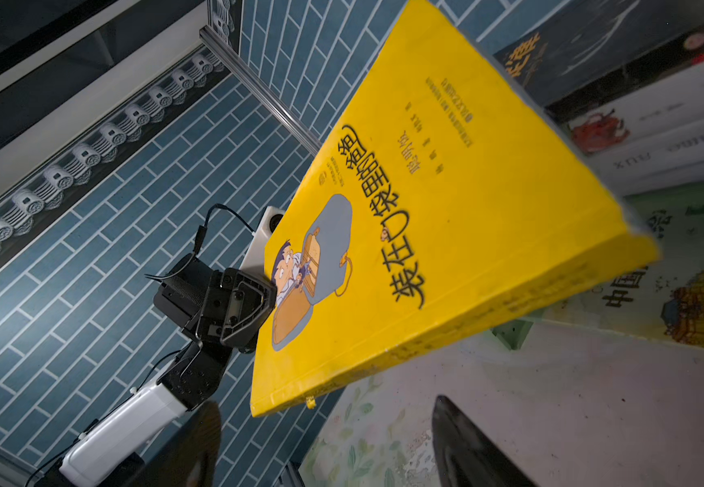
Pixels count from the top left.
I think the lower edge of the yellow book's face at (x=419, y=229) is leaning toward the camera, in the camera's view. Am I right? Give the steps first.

Normal (right, down, forward): (-0.81, -0.25, -0.53)
Result: yes

